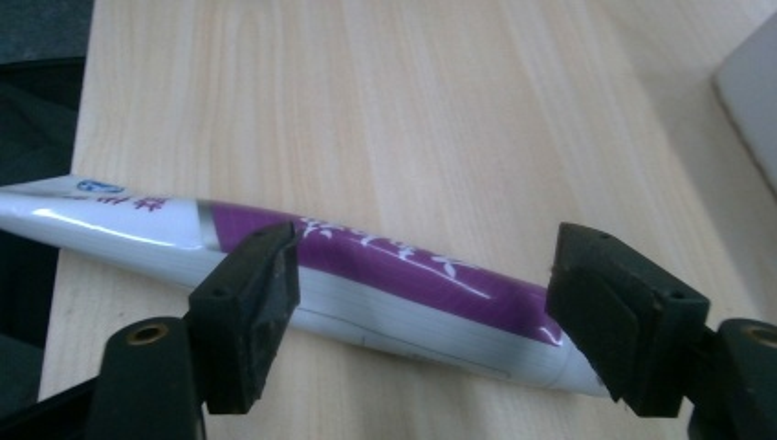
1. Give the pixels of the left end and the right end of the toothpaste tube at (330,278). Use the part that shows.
(4,181) and (612,361)
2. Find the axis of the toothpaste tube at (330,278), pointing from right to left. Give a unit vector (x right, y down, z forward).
x=-0.96, y=-0.28, z=0.01
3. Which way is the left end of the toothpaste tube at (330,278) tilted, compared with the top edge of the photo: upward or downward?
up
